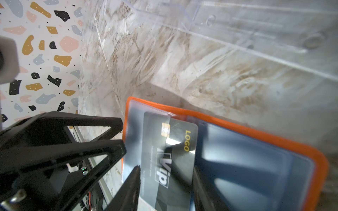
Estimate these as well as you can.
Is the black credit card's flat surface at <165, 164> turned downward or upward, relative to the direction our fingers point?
upward
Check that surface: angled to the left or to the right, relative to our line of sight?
to the left
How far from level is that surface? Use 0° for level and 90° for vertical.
12°
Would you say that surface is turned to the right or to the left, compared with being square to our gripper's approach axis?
to the left
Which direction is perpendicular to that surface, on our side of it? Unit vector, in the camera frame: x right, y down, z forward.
x=-0.52, y=0.05, z=-0.86
